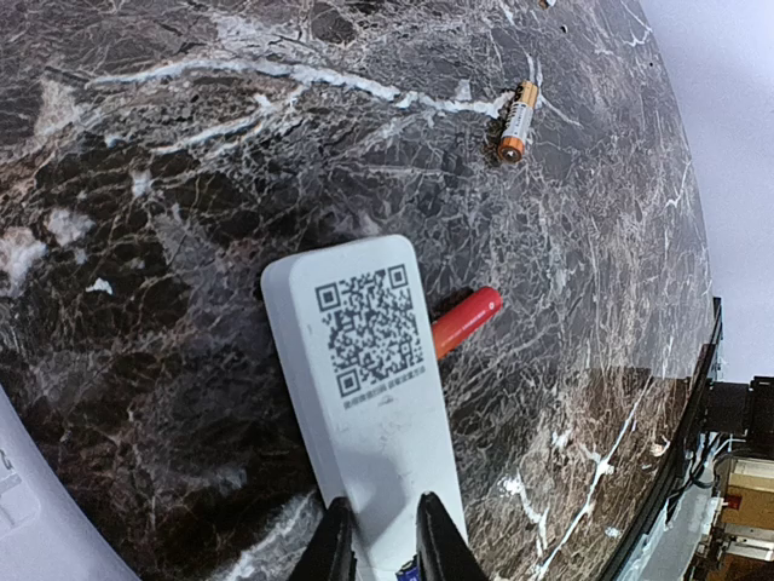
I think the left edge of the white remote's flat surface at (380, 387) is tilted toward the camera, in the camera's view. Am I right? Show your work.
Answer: Normal (right, down, forward): (0.58, -0.03, -0.81)
Result: Yes.
